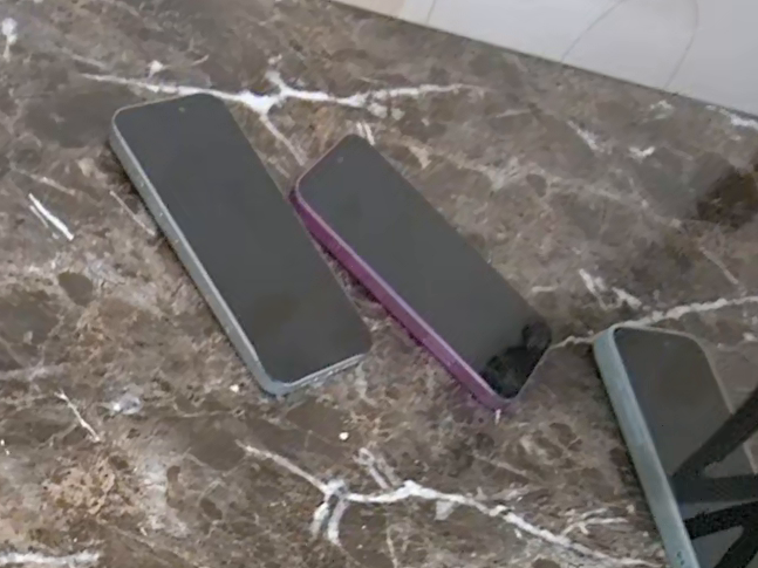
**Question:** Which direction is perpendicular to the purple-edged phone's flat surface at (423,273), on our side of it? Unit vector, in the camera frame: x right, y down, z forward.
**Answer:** x=0.59, y=-0.63, z=-0.51

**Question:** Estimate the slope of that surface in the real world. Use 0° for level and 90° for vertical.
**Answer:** 1 degree.

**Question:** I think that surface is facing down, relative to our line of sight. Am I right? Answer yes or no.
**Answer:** No.

